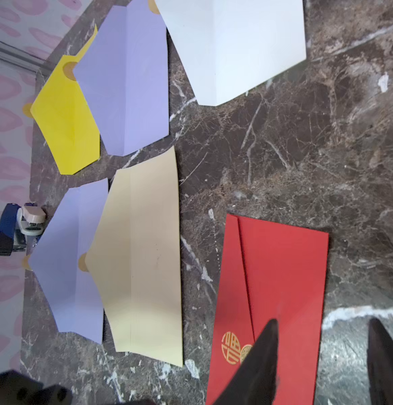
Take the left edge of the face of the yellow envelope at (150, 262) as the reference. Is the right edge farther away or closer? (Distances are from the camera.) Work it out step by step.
Normal (right, down, forward): (-0.83, -0.06, -0.56)
Result: Closer
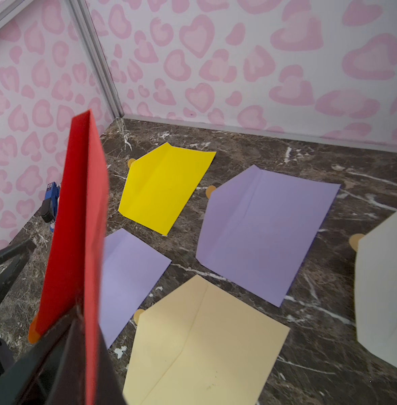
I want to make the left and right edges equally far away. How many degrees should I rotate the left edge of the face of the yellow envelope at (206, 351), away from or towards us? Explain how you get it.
Normal (right, down, forward): (-0.08, -0.58, -0.81)
Result: Turn it towards us by 2°
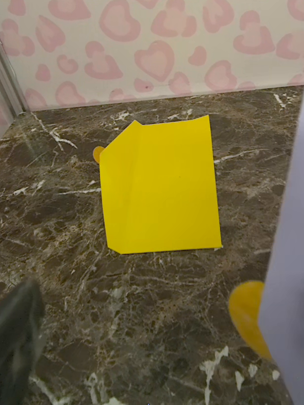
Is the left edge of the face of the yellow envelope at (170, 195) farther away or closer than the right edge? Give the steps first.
Normal (right, down, forward): (-0.17, -0.63, -0.76)
Result: Farther away
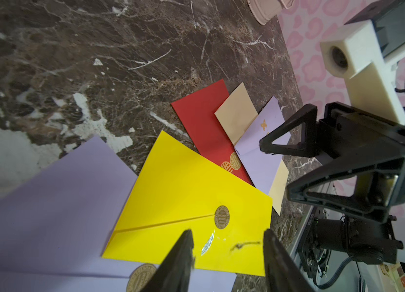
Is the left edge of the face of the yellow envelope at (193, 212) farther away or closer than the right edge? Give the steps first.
Normal (right, down, forward): (0.58, -0.19, -0.79)
Result: Closer
